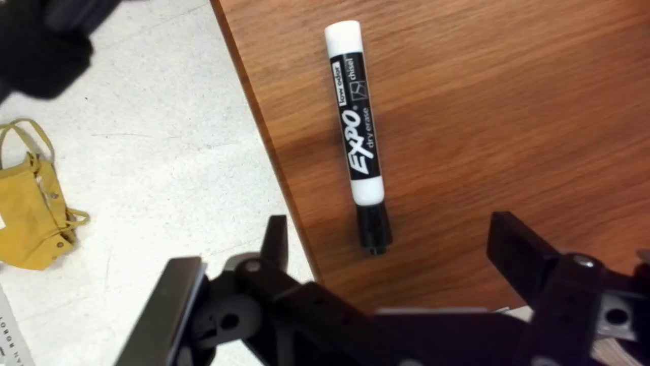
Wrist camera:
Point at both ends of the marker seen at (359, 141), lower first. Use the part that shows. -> (377, 254) and (340, 21)
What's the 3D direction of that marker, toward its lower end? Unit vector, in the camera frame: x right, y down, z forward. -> x=0.17, y=0.97, z=0.14
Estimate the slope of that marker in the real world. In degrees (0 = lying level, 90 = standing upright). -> 1°.
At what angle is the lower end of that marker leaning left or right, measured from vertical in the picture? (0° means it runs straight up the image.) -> Right by 9°.
